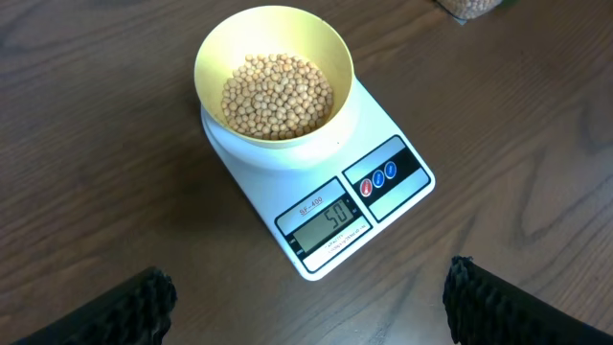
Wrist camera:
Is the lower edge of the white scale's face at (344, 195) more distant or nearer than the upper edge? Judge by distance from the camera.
nearer
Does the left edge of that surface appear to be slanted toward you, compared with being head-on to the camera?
yes
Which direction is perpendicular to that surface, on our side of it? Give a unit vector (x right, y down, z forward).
x=0.14, y=-0.23, z=-0.96
